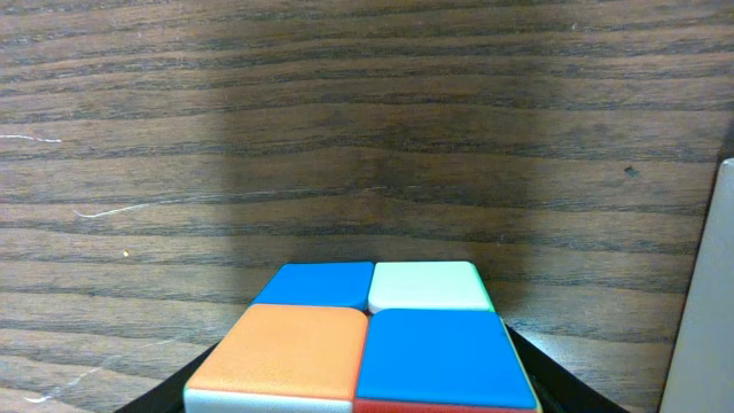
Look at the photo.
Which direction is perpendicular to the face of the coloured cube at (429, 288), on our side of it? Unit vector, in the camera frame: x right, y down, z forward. [-0.05, -0.98, -0.21]
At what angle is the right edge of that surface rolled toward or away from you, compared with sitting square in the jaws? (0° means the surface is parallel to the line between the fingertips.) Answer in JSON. {"direction": "toward", "degrees": 3}
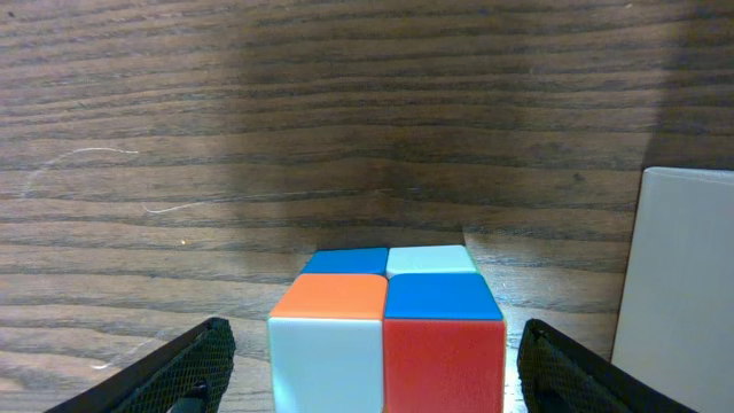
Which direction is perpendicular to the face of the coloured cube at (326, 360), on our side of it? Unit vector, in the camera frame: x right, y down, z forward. [-0.10, 0.15, -0.98]
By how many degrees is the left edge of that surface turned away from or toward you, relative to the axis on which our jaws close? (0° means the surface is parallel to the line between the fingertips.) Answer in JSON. {"direction": "away", "degrees": 5}
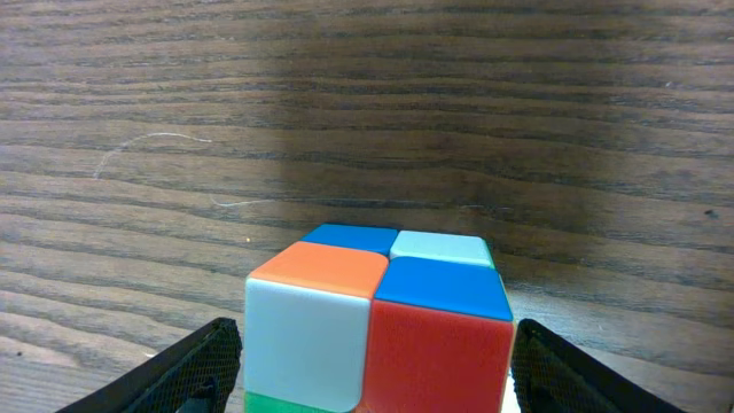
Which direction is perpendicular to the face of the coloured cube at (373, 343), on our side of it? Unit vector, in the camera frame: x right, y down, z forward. [-0.21, 0.13, -0.97]
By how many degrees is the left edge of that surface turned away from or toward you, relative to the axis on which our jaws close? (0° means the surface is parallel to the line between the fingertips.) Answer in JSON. {"direction": "away", "degrees": 12}
